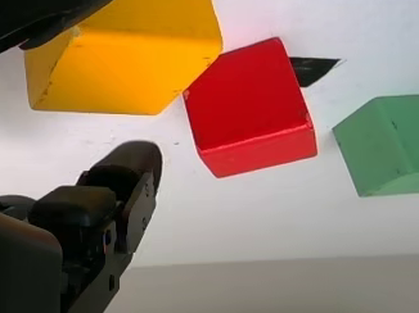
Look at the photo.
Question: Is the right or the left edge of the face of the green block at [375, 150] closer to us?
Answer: right

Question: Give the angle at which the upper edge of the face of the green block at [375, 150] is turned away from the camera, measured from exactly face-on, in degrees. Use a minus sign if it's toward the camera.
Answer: -8

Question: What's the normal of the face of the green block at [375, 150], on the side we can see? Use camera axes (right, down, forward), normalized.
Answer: x=-0.92, y=0.08, z=-0.39

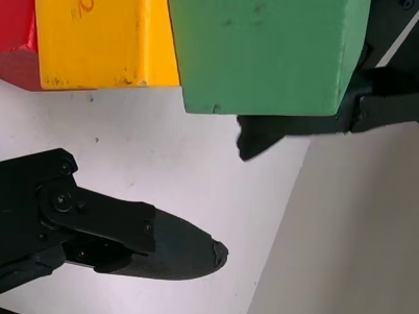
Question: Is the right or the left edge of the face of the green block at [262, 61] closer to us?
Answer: right

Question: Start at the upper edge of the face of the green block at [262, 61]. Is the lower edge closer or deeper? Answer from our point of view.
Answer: deeper

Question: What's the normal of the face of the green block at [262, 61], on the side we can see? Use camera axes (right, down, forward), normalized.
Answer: x=-0.32, y=0.47, z=-0.82

